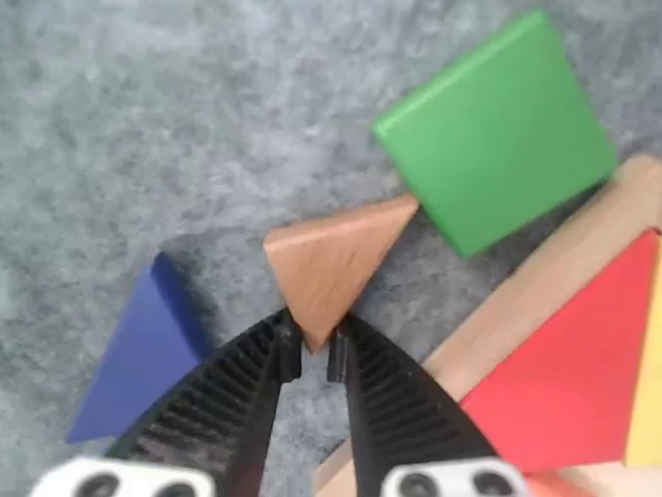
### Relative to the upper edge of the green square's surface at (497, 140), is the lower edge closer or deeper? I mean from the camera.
Deeper

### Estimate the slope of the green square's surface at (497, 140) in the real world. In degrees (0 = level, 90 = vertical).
3 deg

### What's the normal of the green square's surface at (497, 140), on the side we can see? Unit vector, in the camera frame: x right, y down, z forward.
x=-0.02, y=0.38, z=-0.92

